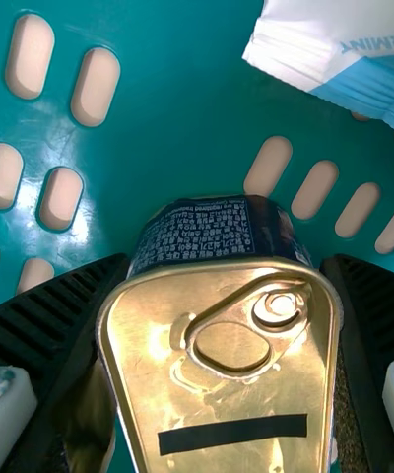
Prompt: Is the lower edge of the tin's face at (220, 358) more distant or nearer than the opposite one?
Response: More distant.

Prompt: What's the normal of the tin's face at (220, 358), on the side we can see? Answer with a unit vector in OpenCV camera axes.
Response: [-0.05, 0.37, -0.93]

